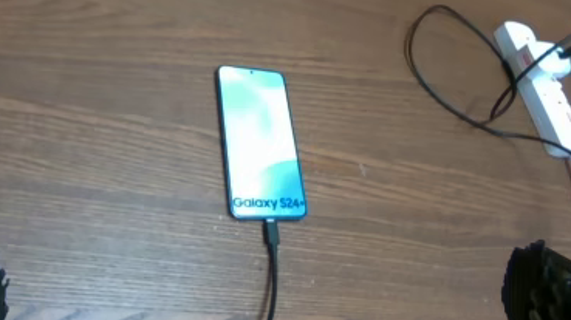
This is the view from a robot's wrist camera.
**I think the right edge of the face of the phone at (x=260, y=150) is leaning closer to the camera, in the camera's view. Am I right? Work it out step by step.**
Normal (right, down, forward): x=0.43, y=-0.39, z=-0.81
Result: no

